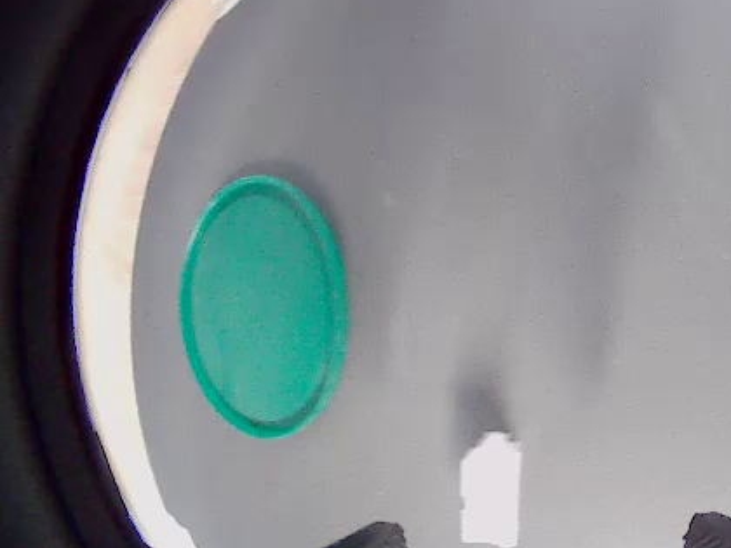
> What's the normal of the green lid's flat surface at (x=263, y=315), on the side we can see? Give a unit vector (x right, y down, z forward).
x=-0.39, y=-0.03, z=-0.92
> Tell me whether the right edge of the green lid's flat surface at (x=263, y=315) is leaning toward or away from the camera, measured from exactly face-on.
Toward.
